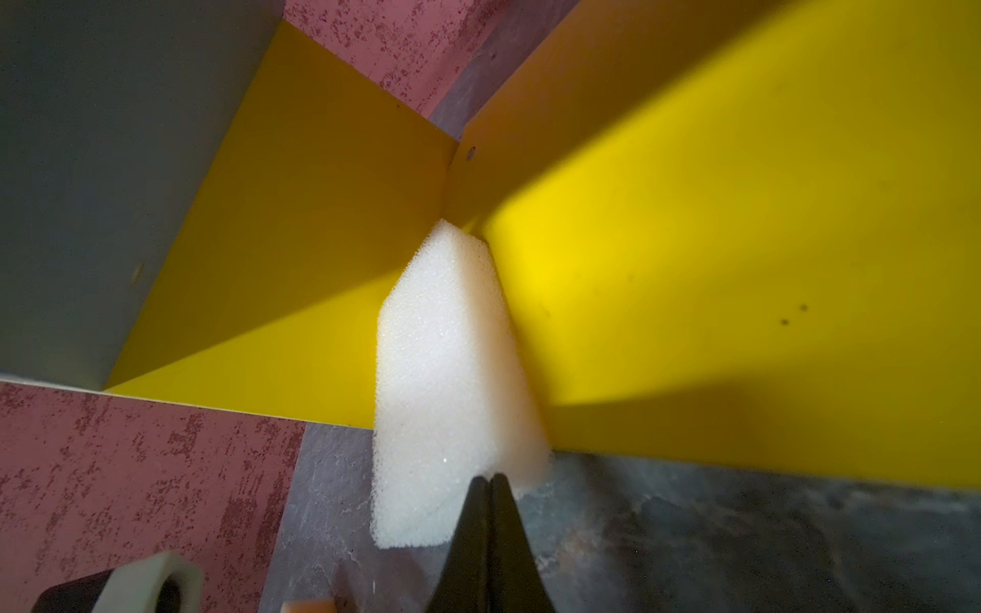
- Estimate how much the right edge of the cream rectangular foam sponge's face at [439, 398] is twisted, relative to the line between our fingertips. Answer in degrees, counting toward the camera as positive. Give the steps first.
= Normal (right, down, forward): (-0.73, -0.30, -0.61)
Line between the fingertips: (1.00, 0.00, 0.03)
Result: 48
